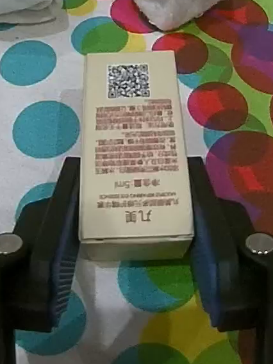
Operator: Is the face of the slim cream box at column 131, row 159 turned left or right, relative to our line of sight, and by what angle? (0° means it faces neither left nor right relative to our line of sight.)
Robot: 1 deg left
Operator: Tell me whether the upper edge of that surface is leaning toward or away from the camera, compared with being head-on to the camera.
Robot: Away from the camera
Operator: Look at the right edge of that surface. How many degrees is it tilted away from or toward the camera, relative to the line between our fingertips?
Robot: 2 deg toward the camera
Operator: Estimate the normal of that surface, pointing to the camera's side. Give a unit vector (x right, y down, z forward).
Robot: (-0.01, -0.33, -0.94)
